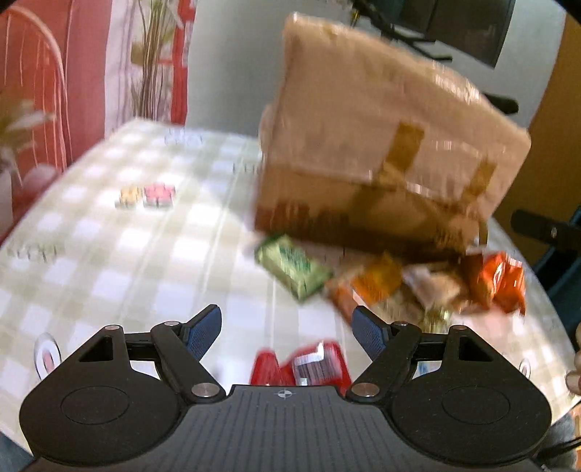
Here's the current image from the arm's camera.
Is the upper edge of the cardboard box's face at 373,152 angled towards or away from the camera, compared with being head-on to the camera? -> Towards
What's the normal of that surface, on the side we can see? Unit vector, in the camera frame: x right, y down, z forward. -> x=0.00, y=0.68, z=-0.73
